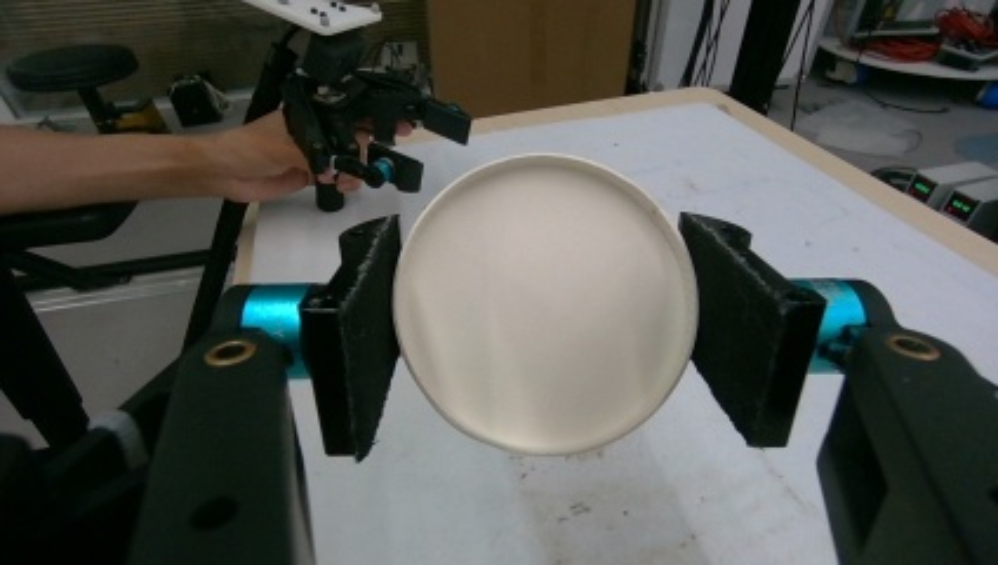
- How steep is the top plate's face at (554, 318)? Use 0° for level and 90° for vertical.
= 51 degrees
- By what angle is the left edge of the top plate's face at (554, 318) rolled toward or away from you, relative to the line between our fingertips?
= 4 degrees away
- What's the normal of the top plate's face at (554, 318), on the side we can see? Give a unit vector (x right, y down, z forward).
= x=-0.06, y=0.02, z=-1.00
